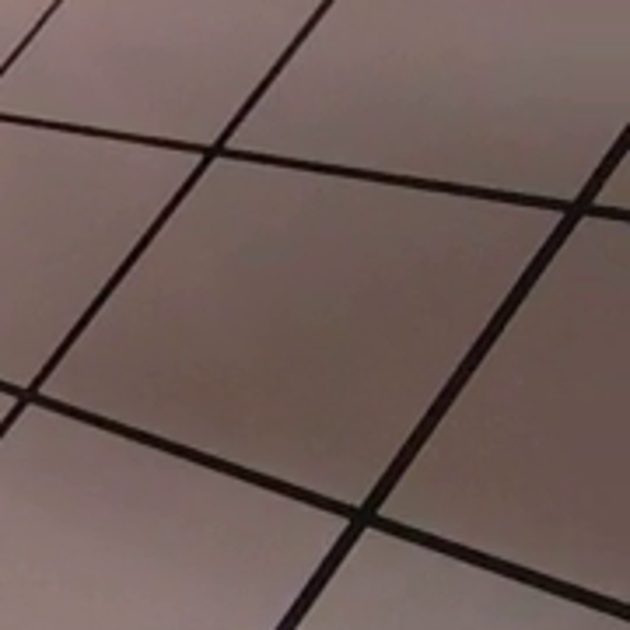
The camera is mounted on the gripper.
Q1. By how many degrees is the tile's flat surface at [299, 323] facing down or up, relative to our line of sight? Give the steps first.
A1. Normal (right, down, forward): (-0.24, -0.62, -0.74)
Result: 40° up

